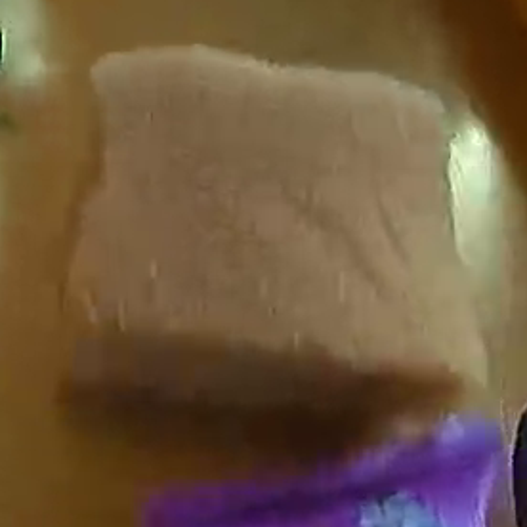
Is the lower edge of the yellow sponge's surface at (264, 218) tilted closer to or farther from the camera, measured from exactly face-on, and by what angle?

30 degrees closer

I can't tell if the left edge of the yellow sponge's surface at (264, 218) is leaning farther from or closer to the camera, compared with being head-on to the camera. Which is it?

Closer

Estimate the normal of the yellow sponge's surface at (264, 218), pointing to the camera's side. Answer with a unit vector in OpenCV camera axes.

[0.14, -0.46, -0.88]

